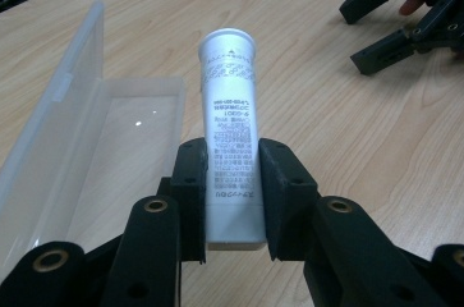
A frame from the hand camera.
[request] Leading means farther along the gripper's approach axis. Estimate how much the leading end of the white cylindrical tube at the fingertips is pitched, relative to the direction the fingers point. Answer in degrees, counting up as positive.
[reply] 52
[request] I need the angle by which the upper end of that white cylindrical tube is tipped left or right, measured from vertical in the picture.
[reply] 3 degrees left
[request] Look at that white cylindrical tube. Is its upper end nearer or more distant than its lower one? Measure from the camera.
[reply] more distant
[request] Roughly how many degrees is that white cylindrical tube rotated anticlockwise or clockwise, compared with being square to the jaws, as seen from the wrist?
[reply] 1 degree anticlockwise
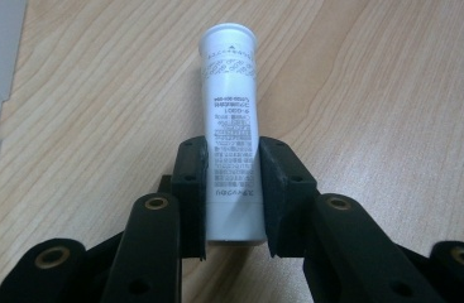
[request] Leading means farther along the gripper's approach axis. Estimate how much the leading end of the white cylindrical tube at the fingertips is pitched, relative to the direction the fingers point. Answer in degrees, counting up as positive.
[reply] 59
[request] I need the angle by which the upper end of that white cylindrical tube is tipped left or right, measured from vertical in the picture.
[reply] 2 degrees left
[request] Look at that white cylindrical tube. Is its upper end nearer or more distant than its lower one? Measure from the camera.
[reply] more distant
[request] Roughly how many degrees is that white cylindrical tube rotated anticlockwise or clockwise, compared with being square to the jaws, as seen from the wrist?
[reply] 1 degree anticlockwise
